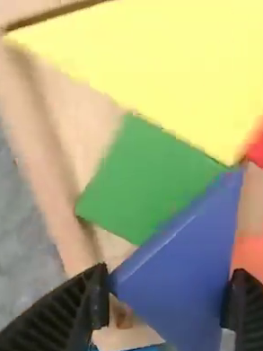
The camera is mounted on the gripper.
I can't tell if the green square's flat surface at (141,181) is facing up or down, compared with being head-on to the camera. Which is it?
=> down
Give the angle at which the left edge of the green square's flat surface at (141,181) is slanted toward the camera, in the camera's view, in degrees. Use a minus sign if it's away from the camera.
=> 4
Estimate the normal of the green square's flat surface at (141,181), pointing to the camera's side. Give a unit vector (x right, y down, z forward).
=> [0.04, 0.34, -0.94]
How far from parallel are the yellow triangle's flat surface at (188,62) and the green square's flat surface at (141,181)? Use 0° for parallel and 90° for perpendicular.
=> 1 degree
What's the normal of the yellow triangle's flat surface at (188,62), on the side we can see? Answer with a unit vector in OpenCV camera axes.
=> [0.03, 0.34, -0.94]
